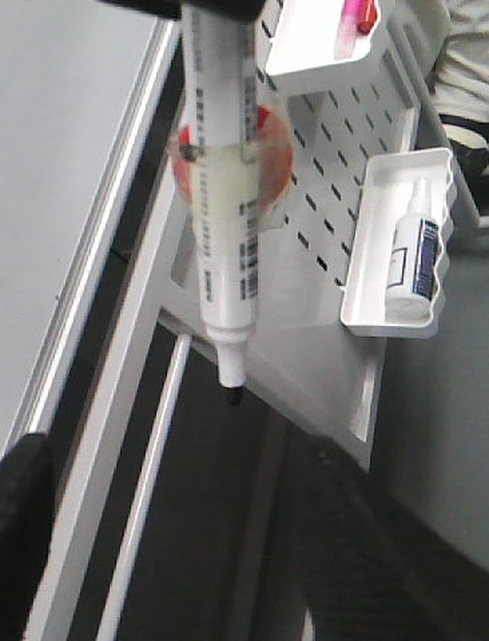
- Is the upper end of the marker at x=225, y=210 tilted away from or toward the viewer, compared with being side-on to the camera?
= toward
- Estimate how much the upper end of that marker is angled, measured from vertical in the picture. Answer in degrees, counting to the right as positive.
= -2
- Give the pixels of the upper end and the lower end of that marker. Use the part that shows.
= x=217, y=1 and x=233, y=401
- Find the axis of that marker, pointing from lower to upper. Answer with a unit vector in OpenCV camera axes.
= [-0.02, -0.85, -0.52]
